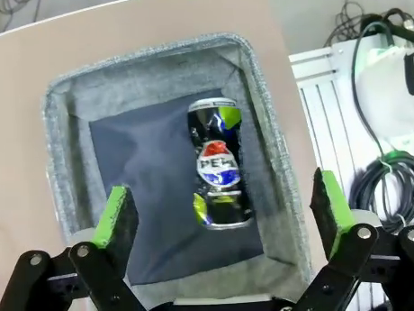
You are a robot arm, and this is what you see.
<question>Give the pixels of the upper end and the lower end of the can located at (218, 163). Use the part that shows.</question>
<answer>(212, 97) and (224, 229)</answer>
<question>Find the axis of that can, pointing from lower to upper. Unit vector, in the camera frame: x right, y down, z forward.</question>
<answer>(-0.09, -1.00, 0.03)</answer>
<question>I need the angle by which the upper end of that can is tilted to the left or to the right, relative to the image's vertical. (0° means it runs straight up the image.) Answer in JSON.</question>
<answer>{"direction": "left", "degrees": 5}</answer>
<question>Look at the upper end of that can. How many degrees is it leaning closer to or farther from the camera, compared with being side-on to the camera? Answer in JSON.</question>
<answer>{"direction": "none", "degrees": 0}</answer>
